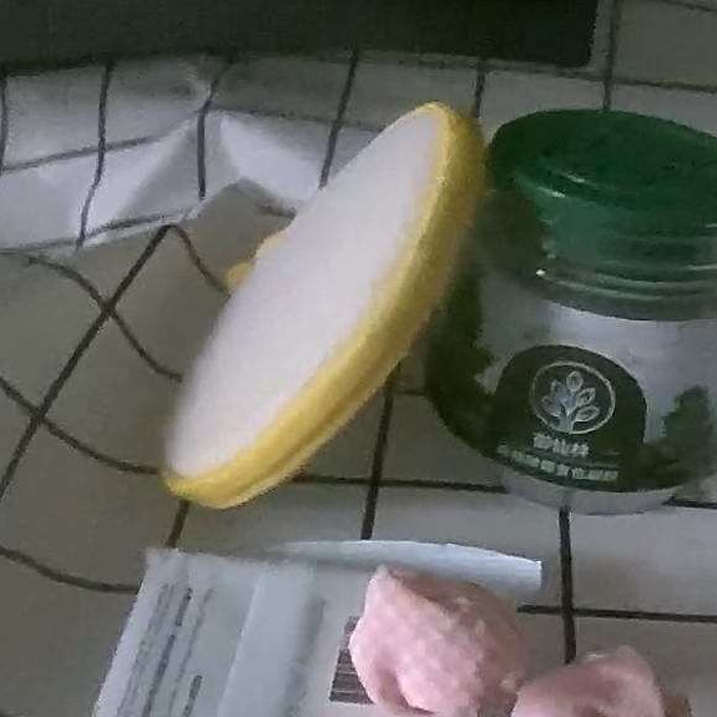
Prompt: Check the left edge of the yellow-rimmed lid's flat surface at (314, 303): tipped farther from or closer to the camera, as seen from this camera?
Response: farther

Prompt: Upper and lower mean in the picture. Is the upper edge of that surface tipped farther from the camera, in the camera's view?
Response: yep

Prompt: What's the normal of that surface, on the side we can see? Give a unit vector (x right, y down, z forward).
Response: (-0.77, -0.52, -0.38)

